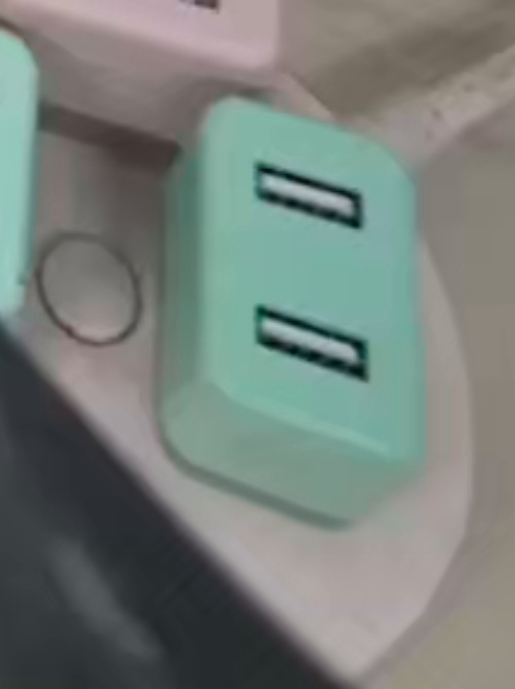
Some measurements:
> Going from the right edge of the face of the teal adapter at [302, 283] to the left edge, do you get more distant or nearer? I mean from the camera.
Nearer.
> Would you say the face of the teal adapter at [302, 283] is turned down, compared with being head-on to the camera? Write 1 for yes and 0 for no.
0
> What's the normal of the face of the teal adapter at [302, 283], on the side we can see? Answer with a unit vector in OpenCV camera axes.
[0.16, -0.25, -0.96]
